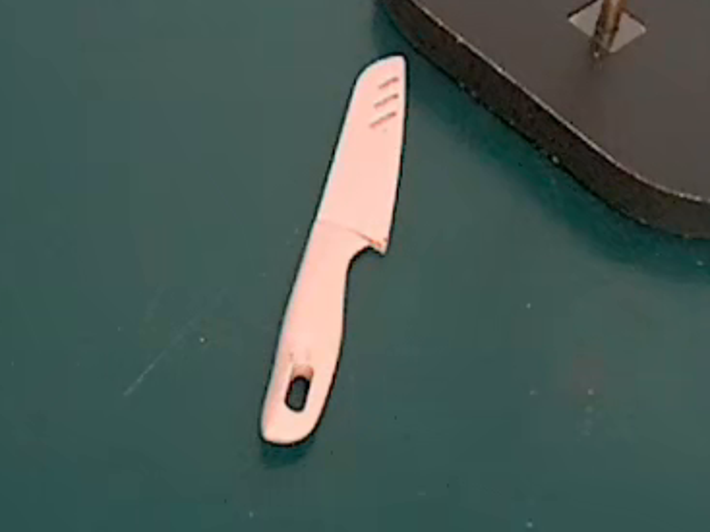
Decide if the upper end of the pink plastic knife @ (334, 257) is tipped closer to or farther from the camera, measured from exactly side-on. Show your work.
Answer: Ends: upper (397, 56); lower (276, 444)
Axis, lower to upper (right, down, forward): (0.22, -0.66, 0.72)
Result: Farther from the camera
